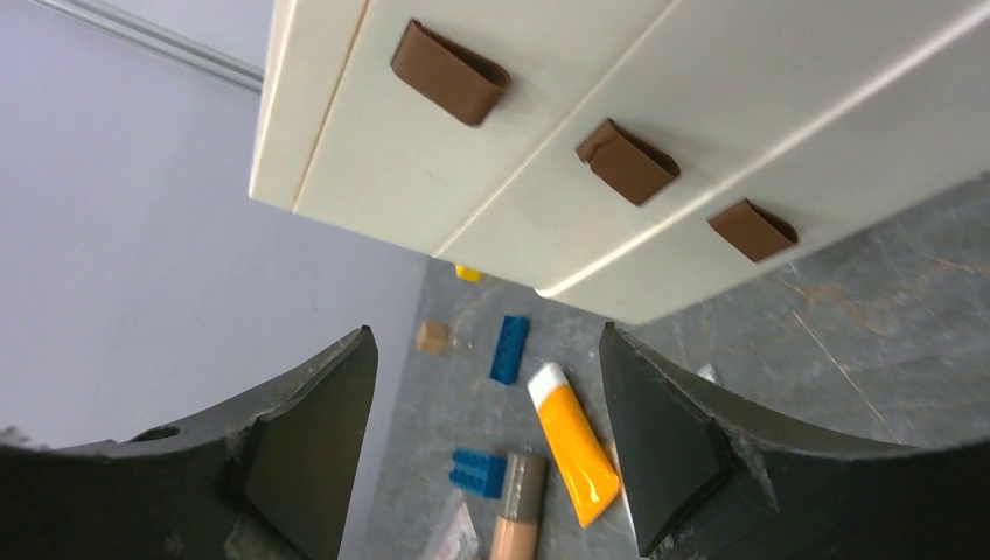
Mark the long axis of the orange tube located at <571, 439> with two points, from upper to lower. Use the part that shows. <539, 366> and <606, 518>
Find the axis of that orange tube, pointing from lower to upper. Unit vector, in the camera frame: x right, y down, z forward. (-0.25, -0.60, 0.76)
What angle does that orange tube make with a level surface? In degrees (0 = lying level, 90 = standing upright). 4°.
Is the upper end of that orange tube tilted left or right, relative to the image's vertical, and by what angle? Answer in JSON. {"direction": "left", "degrees": 24}
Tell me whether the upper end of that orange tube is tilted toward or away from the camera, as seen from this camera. Away.
